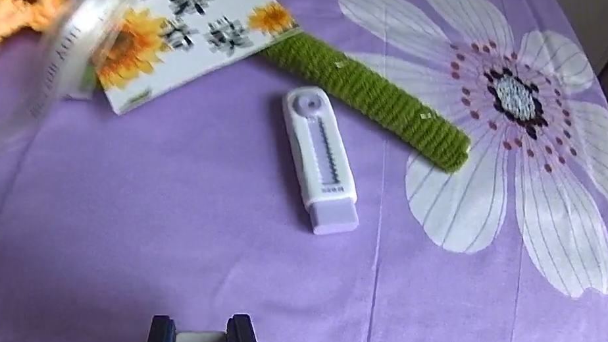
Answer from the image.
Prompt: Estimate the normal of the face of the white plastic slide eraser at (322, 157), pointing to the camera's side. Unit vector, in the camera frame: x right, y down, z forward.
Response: [0.10, -0.49, -0.86]

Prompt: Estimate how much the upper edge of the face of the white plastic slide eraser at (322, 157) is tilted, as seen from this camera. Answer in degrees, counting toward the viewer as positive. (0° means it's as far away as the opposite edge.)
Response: -32

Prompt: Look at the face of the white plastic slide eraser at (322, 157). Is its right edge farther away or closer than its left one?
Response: Farther away.

